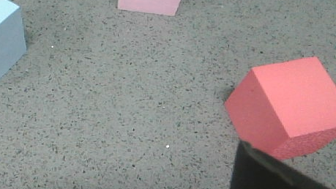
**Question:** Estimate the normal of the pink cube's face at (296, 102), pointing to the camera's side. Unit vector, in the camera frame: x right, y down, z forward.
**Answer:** [0.22, -0.51, -0.83]

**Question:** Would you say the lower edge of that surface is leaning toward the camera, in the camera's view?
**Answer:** yep

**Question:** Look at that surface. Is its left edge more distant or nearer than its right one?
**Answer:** nearer

